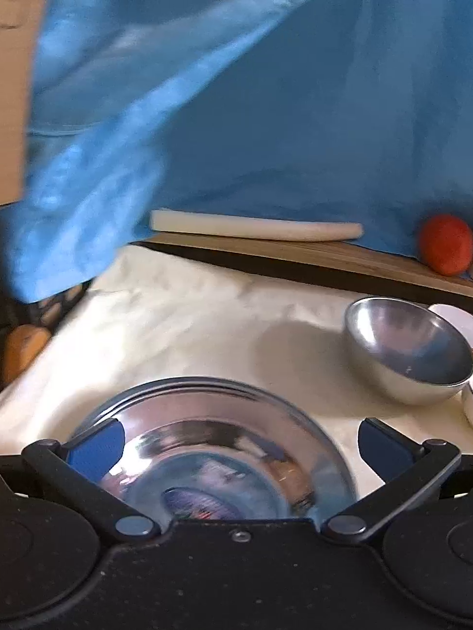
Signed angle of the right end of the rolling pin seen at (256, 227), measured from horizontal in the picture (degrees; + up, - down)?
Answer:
-4
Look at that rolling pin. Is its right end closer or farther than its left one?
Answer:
Farther.
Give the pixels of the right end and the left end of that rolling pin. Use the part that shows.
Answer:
(362, 238) and (149, 223)
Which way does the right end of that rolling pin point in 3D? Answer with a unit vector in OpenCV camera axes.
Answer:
[0.99, 0.02, 0.17]
